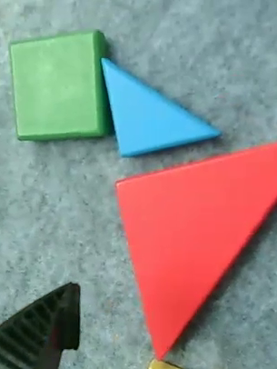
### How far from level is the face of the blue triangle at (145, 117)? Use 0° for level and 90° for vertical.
3 degrees

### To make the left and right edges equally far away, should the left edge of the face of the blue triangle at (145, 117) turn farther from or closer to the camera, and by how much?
Turn it closer to the camera by 18 degrees

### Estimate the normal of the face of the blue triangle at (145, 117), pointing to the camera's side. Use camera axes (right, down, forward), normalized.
x=-0.33, y=0.04, z=-0.94

